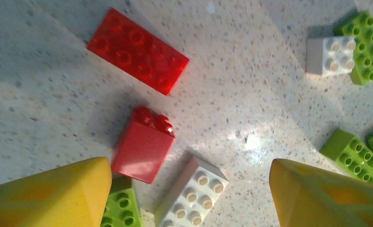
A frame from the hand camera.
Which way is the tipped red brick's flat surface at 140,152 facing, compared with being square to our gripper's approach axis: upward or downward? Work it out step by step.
Normal (right, down, forward): [0.24, 0.28, -0.93]
Fingers: [0.02, -0.55, 0.83]
Result: upward
